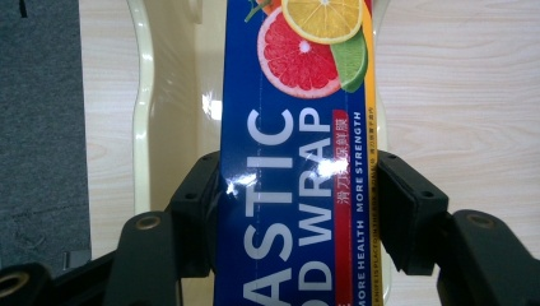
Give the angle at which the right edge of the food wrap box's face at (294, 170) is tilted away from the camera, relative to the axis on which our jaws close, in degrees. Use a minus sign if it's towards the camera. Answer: 1
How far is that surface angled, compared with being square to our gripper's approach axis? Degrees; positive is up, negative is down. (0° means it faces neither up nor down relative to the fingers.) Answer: 26
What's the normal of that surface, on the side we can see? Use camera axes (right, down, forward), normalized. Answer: [0.02, -0.16, -0.99]
